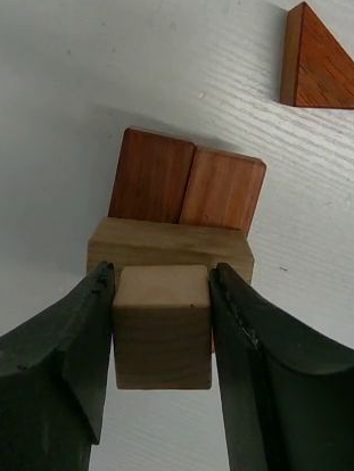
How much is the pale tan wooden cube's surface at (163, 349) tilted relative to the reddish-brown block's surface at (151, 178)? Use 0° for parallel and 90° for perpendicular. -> 4°
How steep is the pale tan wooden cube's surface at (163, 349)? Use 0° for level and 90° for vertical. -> 3°
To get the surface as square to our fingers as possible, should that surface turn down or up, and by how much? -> turn it 32° down
